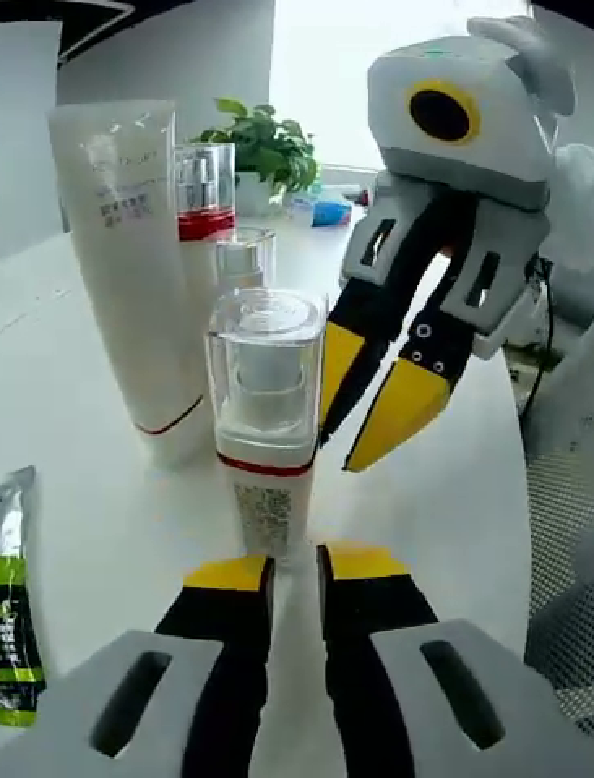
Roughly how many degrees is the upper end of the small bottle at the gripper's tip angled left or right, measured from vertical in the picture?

4° left.

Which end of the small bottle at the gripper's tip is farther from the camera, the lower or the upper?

Lower.

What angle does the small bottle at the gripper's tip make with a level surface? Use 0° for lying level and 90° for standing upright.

82°.

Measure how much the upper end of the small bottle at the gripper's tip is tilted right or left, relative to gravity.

3° left.

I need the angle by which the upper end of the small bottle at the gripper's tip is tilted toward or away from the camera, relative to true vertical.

8° away.

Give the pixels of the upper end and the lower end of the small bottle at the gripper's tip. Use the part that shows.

<255, 288> and <277, 560>

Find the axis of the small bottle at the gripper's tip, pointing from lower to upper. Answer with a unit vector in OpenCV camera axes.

[-0.01, -0.86, -0.51]

